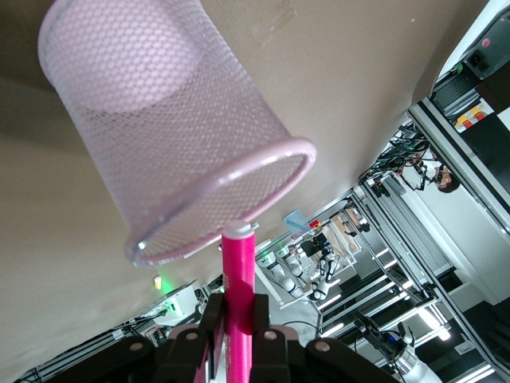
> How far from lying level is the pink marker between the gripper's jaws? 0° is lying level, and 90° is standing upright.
48 degrees
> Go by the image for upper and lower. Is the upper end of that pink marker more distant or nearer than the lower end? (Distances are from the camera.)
nearer
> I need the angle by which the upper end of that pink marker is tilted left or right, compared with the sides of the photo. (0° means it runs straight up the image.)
left by 1 degree
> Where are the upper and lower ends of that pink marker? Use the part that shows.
(237, 220) and (241, 382)
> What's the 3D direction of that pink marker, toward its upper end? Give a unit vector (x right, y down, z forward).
[0.00, -0.97, -0.24]
